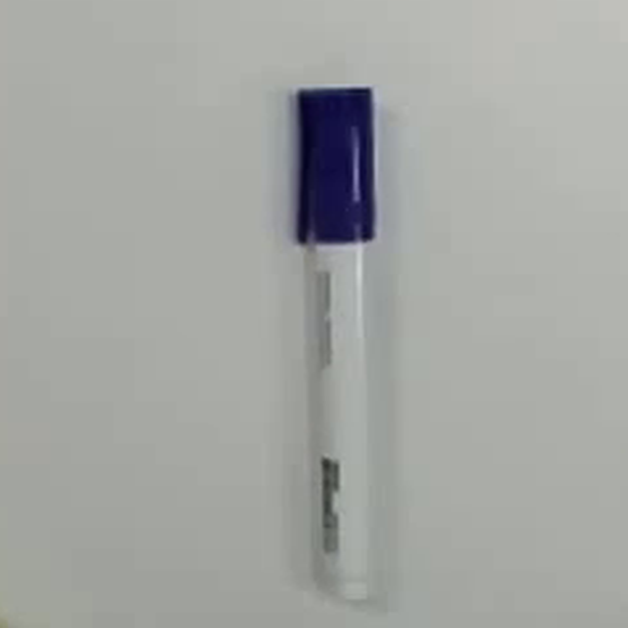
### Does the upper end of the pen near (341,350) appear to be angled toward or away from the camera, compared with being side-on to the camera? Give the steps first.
Ends: upper (334,88); lower (349,600)
Axis, lower to upper (right, down, forward): [-0.04, -0.99, -0.16]
Result: Toward

